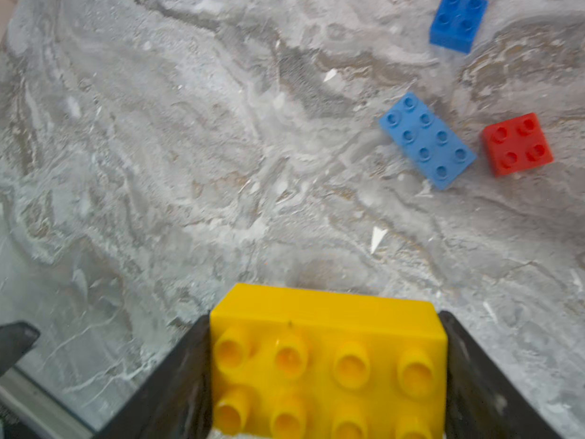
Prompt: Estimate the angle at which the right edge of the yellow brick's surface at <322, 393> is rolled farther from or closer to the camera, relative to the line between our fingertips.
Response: closer by 3°

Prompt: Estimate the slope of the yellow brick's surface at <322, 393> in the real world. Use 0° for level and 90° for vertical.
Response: 15°

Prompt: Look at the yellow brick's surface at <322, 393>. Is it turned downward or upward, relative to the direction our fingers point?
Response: up

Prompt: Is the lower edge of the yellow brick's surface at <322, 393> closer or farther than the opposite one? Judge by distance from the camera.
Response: farther

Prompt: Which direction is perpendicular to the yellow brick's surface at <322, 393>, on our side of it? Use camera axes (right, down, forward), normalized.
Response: [-0.17, 0.09, -0.98]

